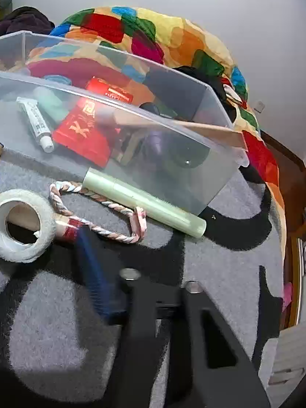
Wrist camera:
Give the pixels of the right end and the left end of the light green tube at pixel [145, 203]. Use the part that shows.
[204, 232] and [85, 175]
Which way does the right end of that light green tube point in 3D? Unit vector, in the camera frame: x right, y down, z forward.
(0.87, 0.41, 0.27)
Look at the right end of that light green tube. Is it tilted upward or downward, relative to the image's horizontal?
down
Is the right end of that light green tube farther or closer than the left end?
farther
